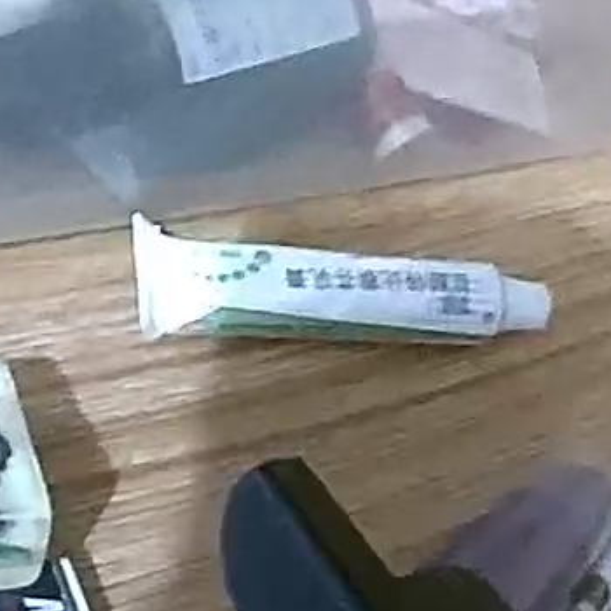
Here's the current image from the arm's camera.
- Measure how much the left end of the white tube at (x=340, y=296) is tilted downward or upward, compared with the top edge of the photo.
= 4° up
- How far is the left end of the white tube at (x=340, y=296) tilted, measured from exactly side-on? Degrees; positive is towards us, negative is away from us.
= 18
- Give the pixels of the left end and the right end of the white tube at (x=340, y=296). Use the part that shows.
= (x=126, y=281) and (x=551, y=309)
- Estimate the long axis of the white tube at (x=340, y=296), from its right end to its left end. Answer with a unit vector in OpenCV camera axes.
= [-0.96, -0.07, -0.27]
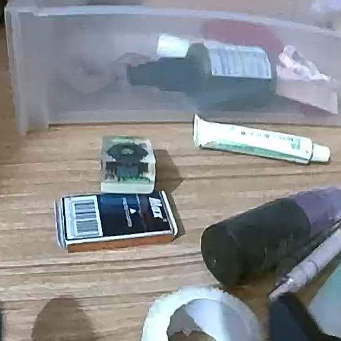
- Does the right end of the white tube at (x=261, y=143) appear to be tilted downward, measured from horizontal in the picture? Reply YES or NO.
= YES
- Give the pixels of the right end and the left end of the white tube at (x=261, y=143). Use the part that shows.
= (x=331, y=157) and (x=192, y=132)
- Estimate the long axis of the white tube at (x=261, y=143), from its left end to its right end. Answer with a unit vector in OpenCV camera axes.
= [0.99, 0.15, -0.04]
